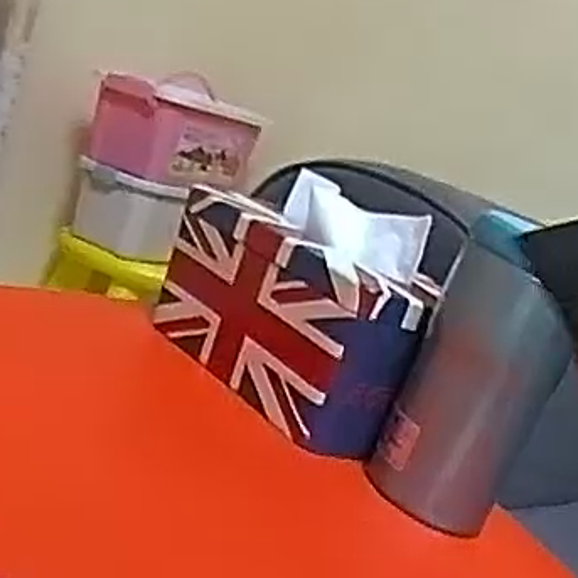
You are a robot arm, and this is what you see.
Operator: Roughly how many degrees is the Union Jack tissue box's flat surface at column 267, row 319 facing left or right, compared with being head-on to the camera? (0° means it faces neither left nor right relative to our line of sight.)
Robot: 50 deg left
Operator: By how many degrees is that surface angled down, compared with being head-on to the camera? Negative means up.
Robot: -10
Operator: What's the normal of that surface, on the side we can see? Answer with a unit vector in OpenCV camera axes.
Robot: x=-0.75, y=-0.13, z=-0.65
